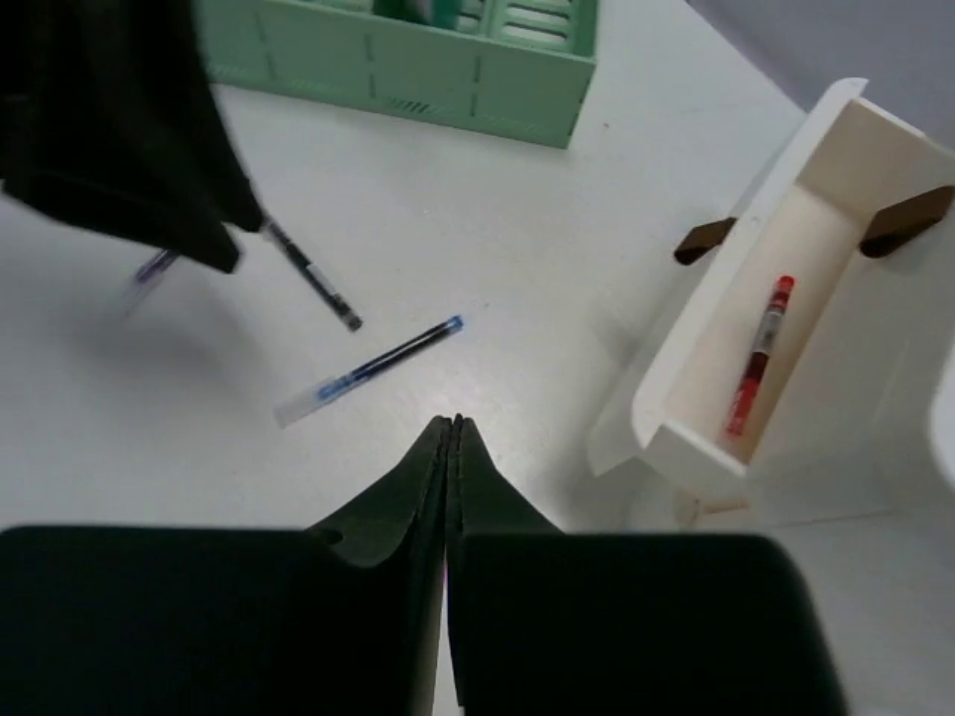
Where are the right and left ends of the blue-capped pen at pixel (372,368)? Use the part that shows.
(463,321) and (276,419)

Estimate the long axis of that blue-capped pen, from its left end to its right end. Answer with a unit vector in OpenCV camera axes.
(0.85, -0.46, 0.24)

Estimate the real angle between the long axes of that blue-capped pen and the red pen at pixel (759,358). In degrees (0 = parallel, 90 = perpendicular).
32°.

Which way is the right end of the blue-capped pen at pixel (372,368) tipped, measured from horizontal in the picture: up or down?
Up.

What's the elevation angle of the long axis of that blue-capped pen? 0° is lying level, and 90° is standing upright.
1°.

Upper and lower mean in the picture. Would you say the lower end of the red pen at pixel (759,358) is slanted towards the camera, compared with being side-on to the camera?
Yes.

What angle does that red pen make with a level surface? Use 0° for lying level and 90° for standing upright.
1°.

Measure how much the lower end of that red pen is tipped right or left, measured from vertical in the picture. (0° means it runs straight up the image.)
Left by 19°.

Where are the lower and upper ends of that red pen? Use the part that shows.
(731,438) and (787,276)

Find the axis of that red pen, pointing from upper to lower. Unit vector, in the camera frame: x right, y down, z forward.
(-0.45, 0.83, -0.33)

